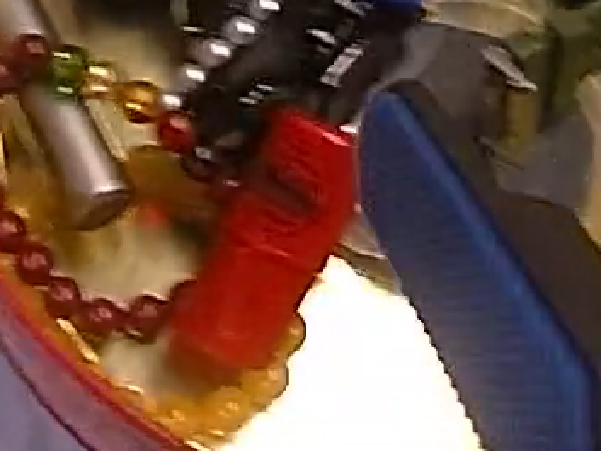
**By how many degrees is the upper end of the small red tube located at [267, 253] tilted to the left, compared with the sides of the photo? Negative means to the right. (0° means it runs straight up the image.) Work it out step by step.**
Ends: upper [325, 119]; lower [203, 384]
Result: -25

